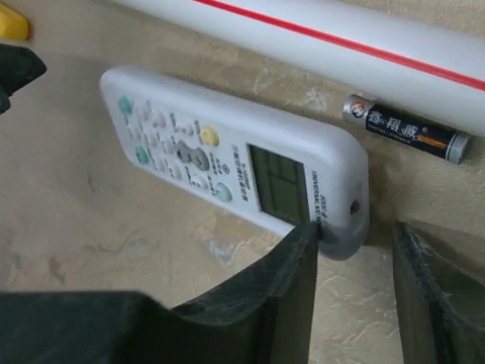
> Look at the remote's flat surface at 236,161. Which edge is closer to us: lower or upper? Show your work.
Normal (right, down, forward): [-0.71, 0.45, -0.54]
Result: upper
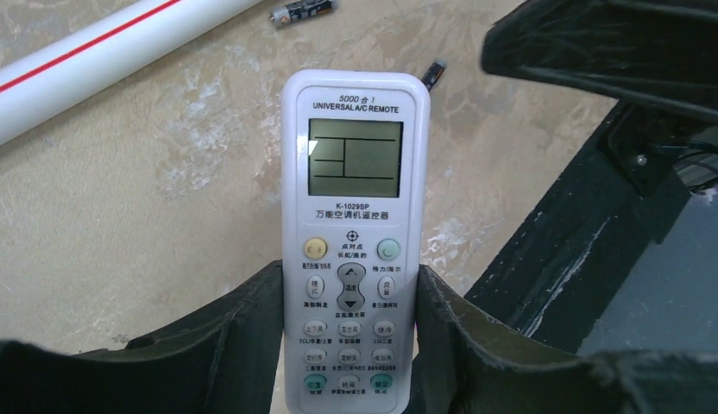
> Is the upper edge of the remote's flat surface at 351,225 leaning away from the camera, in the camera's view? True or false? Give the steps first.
Normal (right, down, forward): [0.04, 0.16, -0.99]
Result: false
